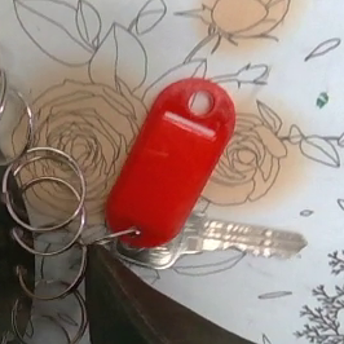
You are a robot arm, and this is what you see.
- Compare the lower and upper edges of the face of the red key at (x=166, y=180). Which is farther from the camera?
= Lower
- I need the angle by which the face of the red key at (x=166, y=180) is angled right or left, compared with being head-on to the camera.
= 7° right
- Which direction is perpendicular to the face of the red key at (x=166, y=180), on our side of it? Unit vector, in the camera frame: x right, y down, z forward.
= x=0.13, y=0.19, z=-0.97
